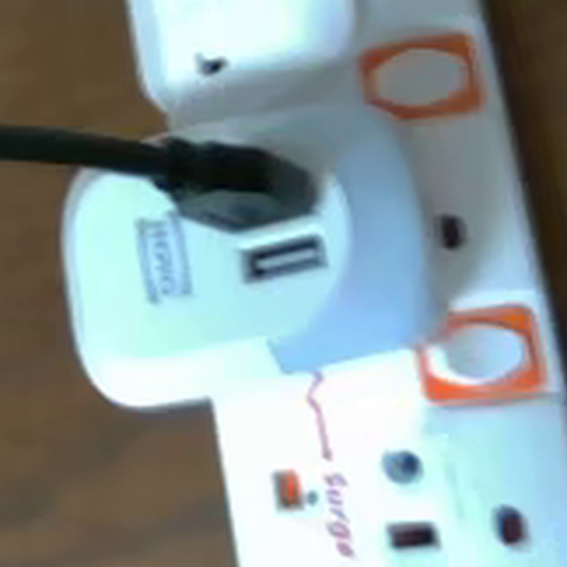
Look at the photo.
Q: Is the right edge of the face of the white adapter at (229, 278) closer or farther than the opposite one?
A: Closer
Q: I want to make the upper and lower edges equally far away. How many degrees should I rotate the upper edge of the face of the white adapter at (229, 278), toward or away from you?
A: Turn it 5 degrees toward me
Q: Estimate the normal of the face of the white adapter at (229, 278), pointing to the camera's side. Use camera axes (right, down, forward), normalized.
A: [-0.28, -0.08, -0.96]
